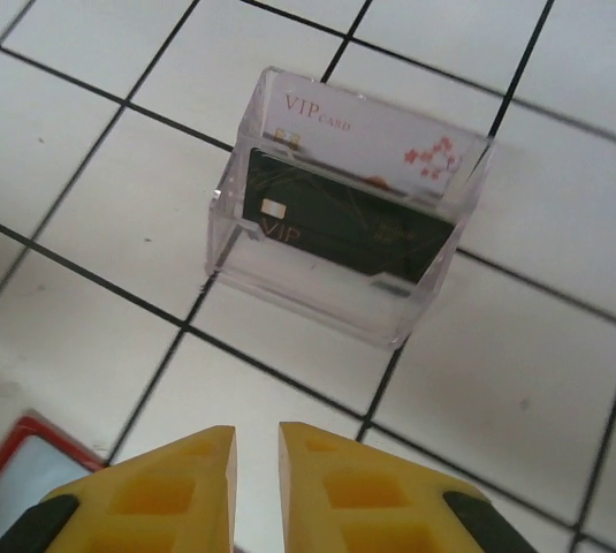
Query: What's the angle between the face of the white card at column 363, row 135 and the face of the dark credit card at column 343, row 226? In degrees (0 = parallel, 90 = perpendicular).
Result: 1 degree.
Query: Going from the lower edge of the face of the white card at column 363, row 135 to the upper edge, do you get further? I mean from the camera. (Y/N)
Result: N
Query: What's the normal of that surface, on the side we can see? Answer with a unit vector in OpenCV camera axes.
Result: [-0.31, 0.69, -0.65]
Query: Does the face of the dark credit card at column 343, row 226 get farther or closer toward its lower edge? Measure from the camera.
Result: Farther.
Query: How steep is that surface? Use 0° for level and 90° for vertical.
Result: 67 degrees.
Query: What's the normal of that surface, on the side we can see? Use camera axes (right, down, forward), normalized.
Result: [-0.31, 0.70, -0.64]
